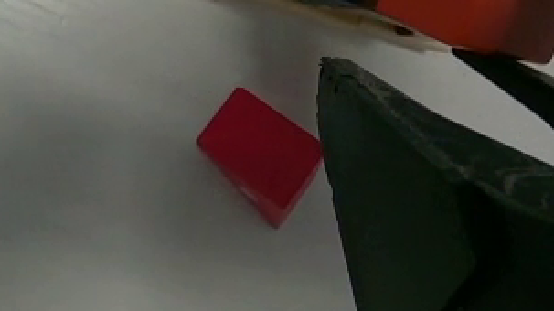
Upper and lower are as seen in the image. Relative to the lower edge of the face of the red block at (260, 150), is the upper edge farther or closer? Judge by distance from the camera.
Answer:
Farther.
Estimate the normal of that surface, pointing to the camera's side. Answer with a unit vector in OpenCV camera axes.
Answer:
x=0.06, y=-0.26, z=-0.96
